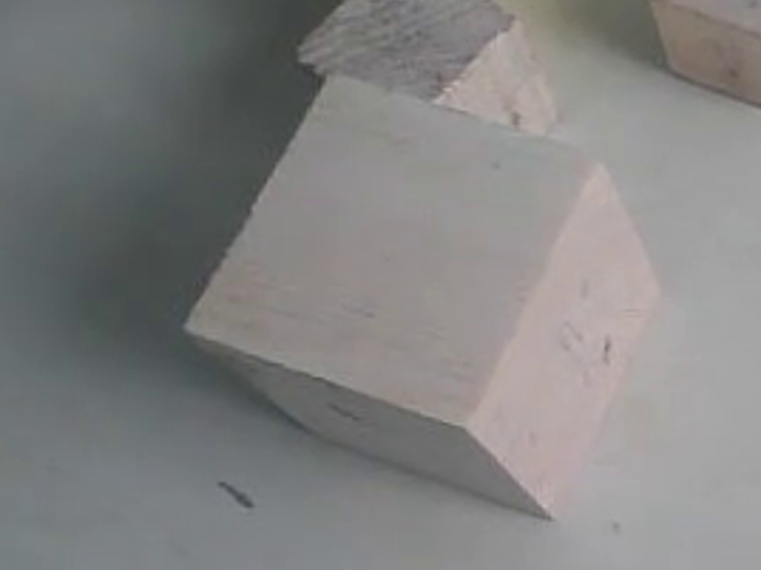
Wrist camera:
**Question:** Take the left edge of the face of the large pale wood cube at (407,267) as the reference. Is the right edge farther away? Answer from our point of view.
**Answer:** no

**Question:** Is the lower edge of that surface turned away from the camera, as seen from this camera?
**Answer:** no

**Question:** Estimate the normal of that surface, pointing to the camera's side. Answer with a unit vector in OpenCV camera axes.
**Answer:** x=-0.38, y=-0.38, z=-0.84

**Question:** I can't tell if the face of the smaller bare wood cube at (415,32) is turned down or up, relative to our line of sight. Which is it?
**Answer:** up

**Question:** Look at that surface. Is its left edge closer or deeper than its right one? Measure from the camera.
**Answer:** deeper

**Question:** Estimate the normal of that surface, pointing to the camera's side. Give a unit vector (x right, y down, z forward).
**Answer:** x=-0.44, y=-0.44, z=-0.79

